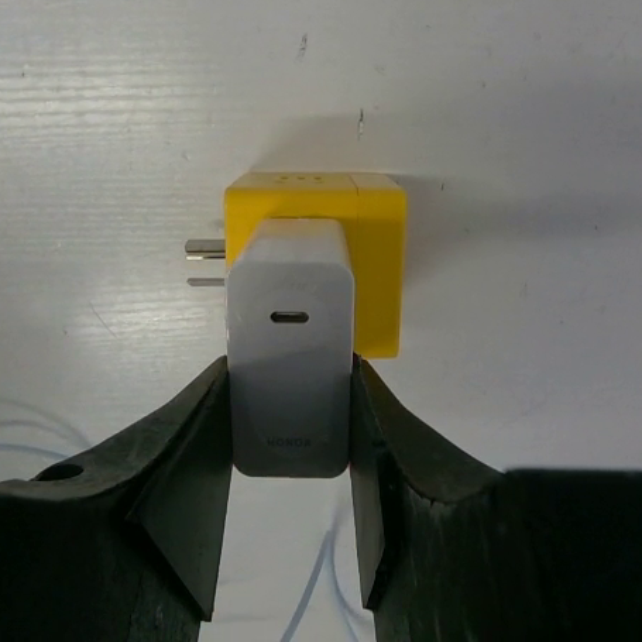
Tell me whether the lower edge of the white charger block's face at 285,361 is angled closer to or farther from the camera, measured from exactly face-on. Farther.
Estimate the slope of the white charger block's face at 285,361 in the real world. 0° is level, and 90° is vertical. 8°.
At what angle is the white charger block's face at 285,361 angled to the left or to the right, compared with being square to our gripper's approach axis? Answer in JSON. {"direction": "right", "degrees": 1}
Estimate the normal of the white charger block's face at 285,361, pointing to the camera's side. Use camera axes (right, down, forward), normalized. x=0.01, y=0.23, z=-0.97
